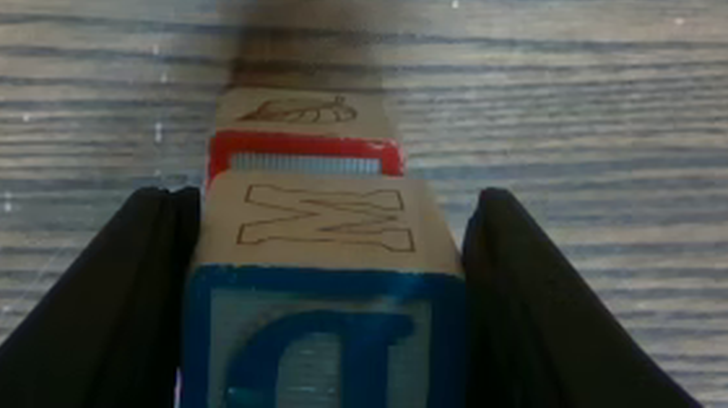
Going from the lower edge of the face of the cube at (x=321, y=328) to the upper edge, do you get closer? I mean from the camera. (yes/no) yes
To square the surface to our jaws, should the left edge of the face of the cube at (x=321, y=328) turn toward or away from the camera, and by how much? 0°
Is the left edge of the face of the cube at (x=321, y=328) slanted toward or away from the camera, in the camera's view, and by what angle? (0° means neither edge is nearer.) toward by 1°
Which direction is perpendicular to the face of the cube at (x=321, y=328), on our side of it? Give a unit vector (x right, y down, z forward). (0.06, 0.19, -0.98)
